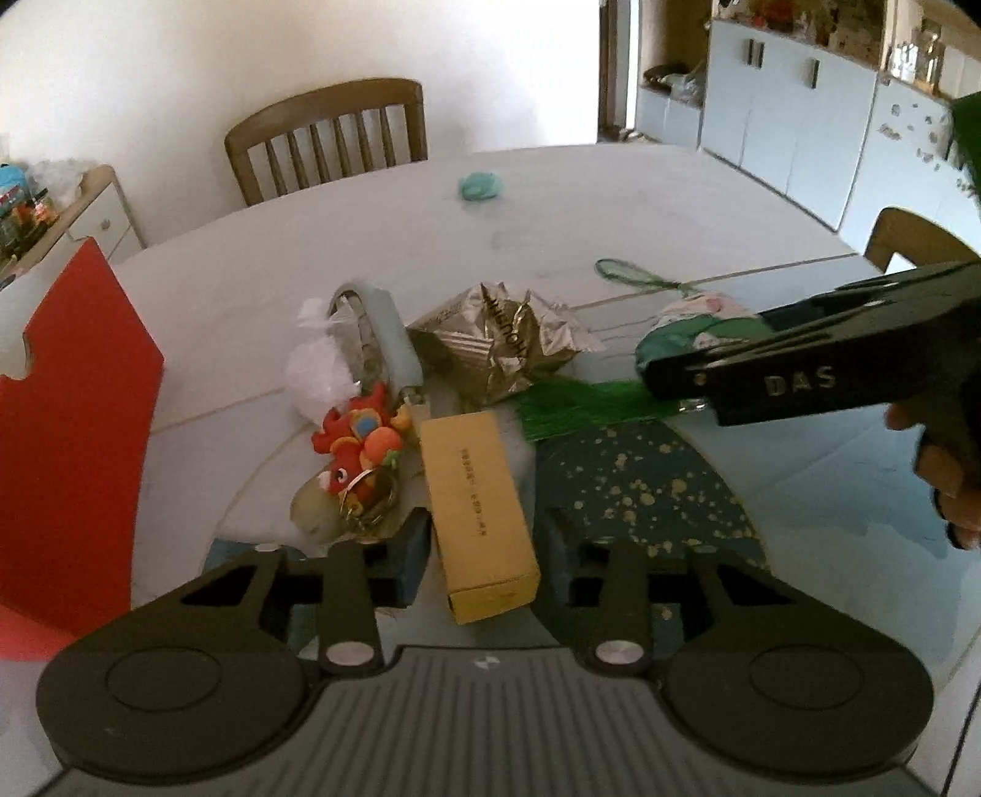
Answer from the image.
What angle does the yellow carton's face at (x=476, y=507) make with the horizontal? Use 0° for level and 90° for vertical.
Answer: 3 degrees.
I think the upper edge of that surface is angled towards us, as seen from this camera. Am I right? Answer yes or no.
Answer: No.
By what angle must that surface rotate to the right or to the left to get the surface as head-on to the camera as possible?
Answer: Turn it 2 degrees right.
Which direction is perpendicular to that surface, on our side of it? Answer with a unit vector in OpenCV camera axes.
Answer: x=-0.01, y=-0.68, z=-0.74
